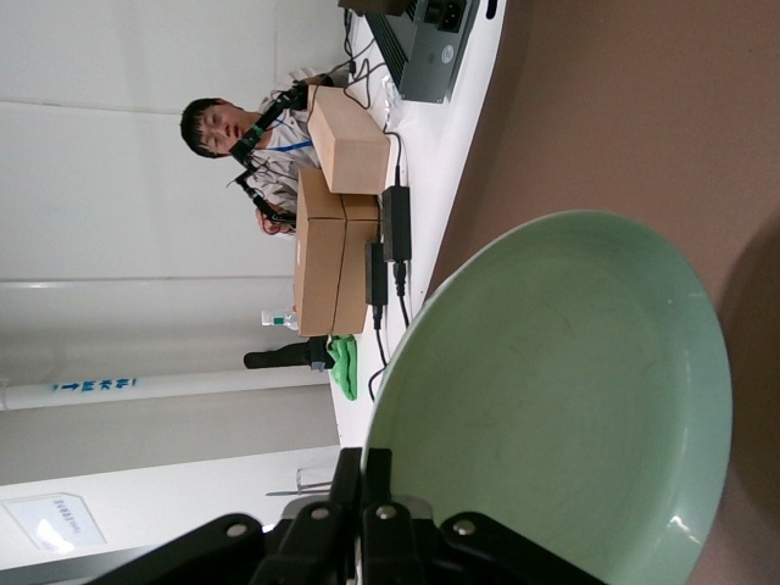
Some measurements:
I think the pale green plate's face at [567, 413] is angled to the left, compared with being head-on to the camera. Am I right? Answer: no
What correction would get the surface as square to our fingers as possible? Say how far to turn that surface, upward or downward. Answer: turn it 2 deg down
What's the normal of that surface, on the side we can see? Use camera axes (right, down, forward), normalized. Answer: x=0.24, y=0.04, z=-0.97
